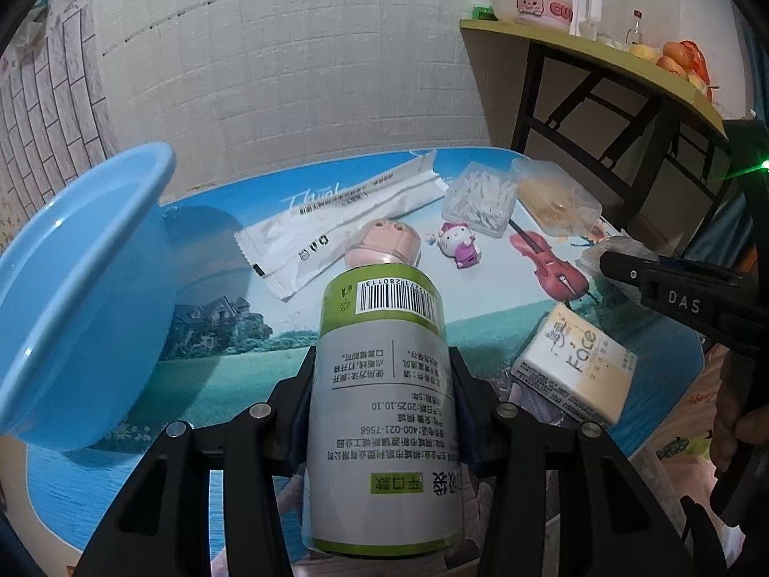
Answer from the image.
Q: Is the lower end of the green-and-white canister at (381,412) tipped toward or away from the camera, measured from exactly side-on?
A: Toward
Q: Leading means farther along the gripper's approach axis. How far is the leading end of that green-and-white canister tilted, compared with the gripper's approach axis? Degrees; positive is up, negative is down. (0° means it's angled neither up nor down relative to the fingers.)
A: 35
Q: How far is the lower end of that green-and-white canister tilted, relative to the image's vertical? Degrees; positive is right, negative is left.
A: 0
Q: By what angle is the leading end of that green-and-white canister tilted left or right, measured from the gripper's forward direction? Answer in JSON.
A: {"direction": "none", "degrees": 0}
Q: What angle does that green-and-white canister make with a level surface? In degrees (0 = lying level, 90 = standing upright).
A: 3°
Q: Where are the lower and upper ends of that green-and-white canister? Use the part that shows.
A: (382,556) and (380,263)
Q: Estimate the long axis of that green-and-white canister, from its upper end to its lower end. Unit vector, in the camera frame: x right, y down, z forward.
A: x=0.01, y=0.79, z=-0.62
